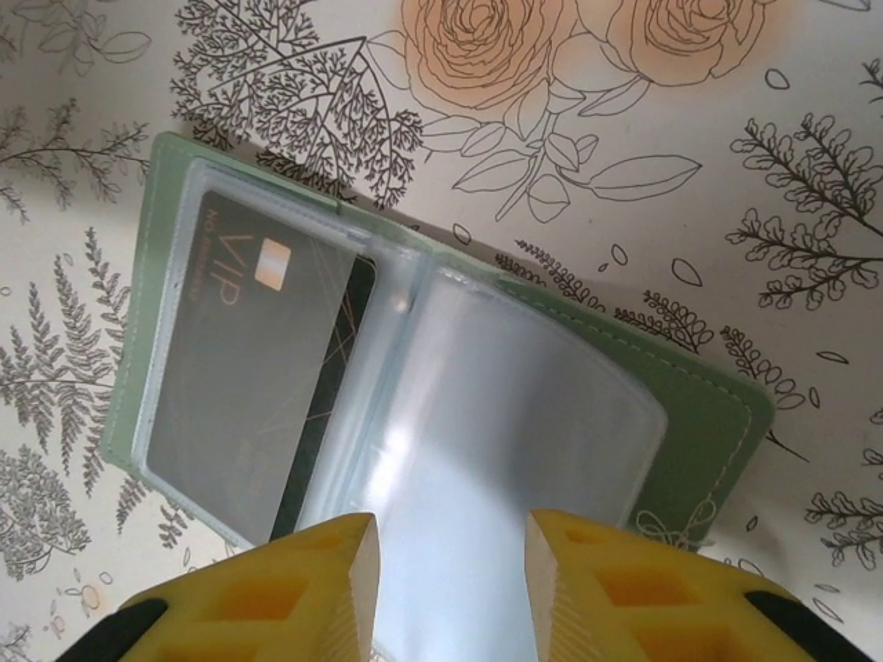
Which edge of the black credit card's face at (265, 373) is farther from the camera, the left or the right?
left

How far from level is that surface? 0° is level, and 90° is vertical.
0 deg

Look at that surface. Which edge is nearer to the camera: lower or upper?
upper

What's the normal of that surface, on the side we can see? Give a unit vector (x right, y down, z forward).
x=-0.40, y=0.12, z=-0.91

